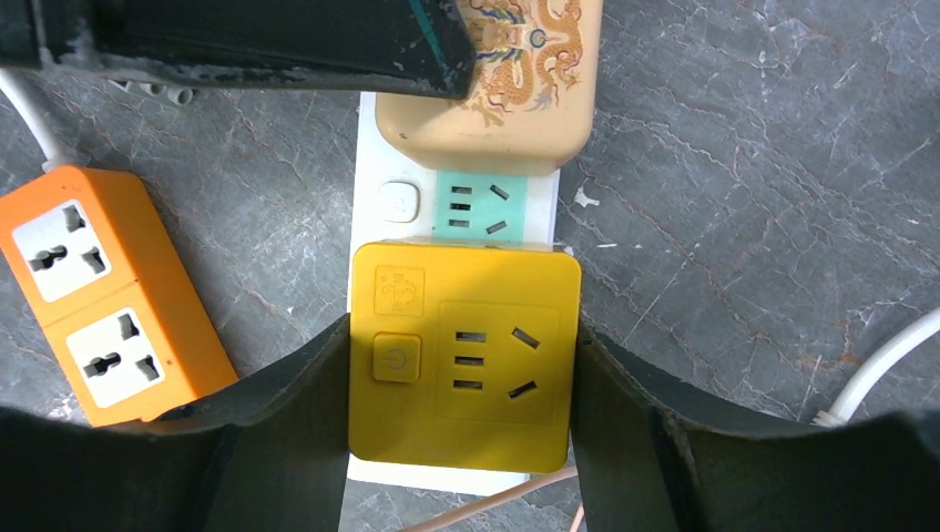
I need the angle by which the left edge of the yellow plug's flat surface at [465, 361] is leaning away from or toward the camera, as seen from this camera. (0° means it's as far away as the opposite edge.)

3 degrees away from the camera

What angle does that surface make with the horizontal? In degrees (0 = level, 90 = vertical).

3 degrees

